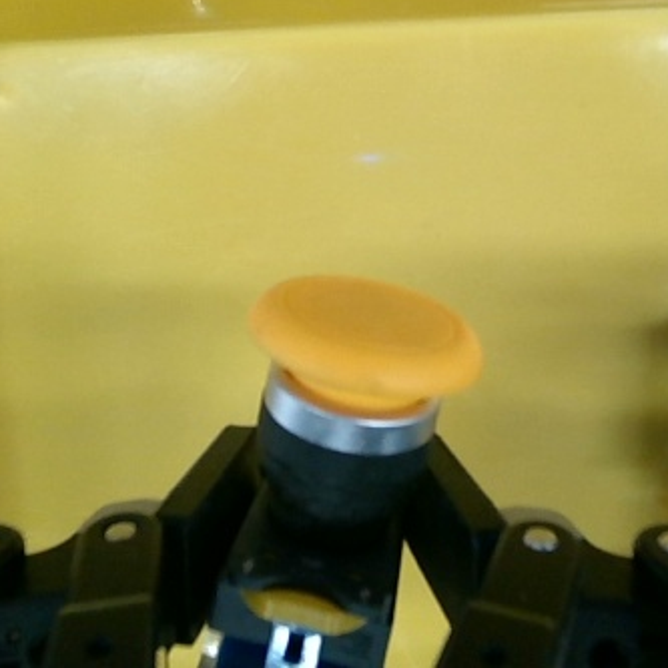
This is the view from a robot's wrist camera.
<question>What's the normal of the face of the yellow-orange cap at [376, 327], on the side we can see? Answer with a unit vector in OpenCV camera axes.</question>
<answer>(0.17, -0.88, -0.44)</answer>
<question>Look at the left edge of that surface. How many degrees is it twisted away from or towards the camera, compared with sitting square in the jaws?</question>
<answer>12 deg towards</answer>
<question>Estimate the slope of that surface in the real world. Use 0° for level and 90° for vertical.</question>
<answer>79 deg</answer>
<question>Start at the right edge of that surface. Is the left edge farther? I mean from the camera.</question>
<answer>No</answer>
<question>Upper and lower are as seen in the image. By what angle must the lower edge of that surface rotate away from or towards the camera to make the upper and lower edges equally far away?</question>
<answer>Turn it 65 deg away from the camera</answer>
